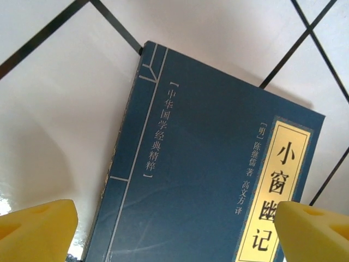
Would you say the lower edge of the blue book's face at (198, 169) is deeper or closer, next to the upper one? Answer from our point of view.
deeper
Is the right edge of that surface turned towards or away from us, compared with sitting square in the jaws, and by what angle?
20 deg away from us
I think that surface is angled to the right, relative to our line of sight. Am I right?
yes
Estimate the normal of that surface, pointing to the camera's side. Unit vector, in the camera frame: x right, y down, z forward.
(0.35, 0.09, -0.93)
